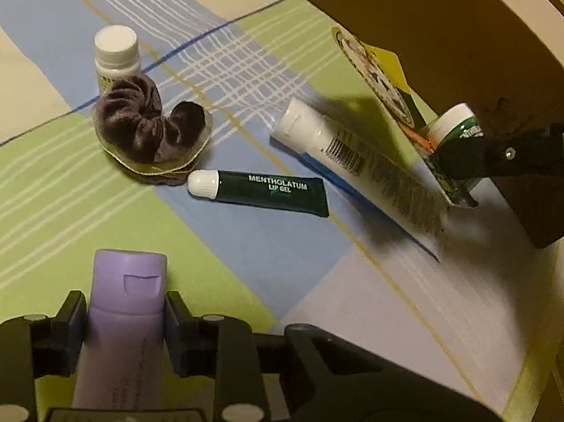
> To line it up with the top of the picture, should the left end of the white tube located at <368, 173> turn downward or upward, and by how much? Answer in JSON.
{"turn": "down", "degrees": 34}
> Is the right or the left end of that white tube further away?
right
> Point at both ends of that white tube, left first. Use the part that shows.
<278, 117> and <453, 236>
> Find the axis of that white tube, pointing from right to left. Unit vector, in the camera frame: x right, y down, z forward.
(-0.83, -0.46, -0.30)
